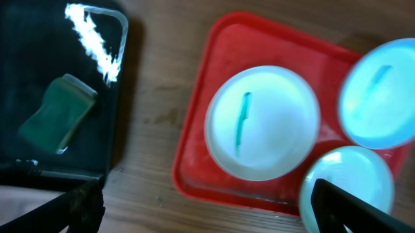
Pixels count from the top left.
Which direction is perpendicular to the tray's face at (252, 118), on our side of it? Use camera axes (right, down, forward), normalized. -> (0.12, 0.18, -0.98)
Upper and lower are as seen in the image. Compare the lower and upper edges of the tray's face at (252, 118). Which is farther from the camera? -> lower
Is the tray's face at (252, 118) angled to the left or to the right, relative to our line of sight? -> right
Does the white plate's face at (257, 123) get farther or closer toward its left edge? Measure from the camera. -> closer
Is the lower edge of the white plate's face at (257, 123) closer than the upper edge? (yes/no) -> no
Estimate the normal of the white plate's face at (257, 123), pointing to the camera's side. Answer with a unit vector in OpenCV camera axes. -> (0.12, 0.20, -0.97)
